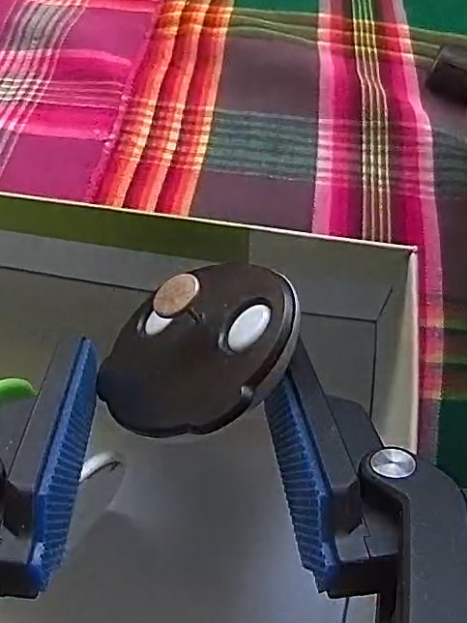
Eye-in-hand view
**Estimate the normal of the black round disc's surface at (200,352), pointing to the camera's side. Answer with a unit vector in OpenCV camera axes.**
[-0.40, -0.56, -0.73]

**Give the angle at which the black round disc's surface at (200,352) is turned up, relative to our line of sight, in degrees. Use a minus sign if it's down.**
34

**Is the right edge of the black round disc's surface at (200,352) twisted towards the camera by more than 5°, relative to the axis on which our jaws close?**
yes

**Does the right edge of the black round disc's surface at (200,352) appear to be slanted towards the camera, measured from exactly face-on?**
yes

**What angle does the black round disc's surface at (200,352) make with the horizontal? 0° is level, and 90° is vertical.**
26°

